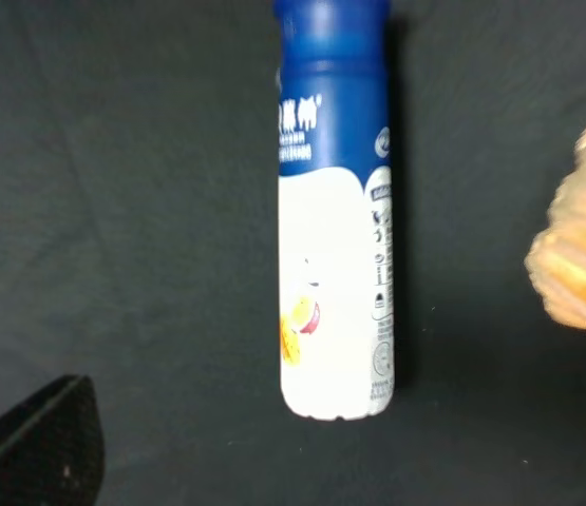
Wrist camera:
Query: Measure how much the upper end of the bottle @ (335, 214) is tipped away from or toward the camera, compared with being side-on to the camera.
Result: toward by 1°
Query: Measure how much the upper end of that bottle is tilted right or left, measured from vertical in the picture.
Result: right by 1°
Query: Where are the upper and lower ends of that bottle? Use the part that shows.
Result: (337, 0) and (333, 419)
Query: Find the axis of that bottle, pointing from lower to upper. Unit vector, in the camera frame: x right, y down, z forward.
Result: (0.00, -1.00, -0.08)
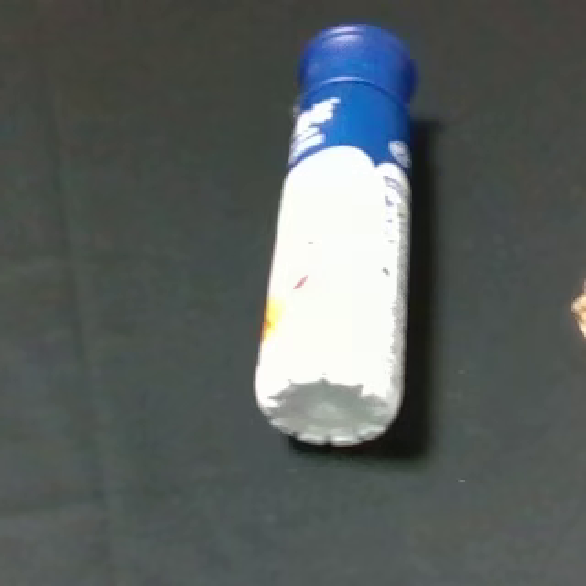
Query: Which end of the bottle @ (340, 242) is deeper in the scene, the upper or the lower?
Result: upper
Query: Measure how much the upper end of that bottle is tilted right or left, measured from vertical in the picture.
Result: right by 5°
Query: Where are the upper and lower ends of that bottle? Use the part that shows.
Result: (359, 24) and (323, 445)
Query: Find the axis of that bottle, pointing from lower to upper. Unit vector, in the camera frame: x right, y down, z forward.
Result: (0.09, -0.78, 0.62)
